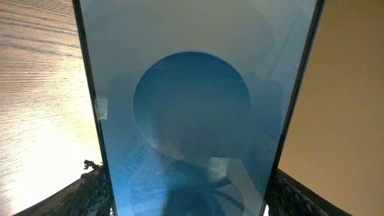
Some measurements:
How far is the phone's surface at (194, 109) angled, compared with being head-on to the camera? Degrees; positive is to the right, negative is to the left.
3
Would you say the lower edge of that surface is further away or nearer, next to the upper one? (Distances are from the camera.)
further away
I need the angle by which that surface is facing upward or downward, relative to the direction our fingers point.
5 degrees up
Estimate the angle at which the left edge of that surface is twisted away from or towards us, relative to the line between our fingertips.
2 degrees towards
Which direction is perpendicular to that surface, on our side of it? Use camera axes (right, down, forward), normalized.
(0.03, 0.36, -0.93)
